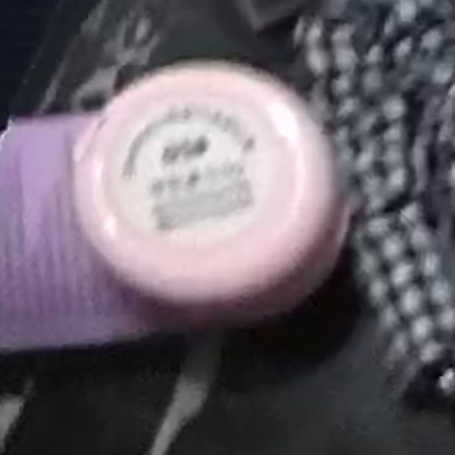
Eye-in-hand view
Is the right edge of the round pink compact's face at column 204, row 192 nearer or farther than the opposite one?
nearer

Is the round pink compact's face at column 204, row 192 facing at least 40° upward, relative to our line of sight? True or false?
false

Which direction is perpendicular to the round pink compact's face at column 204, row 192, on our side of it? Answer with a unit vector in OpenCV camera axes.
x=-0.25, y=-0.28, z=-0.93

